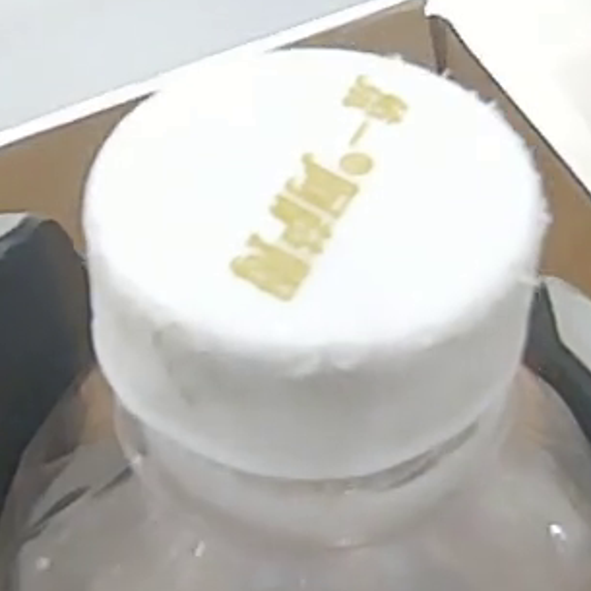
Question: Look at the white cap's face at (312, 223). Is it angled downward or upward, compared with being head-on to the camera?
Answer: Upward.

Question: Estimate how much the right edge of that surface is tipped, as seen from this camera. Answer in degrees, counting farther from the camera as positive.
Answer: 0

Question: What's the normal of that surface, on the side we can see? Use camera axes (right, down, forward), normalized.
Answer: x=-0.01, y=-0.61, z=-0.80

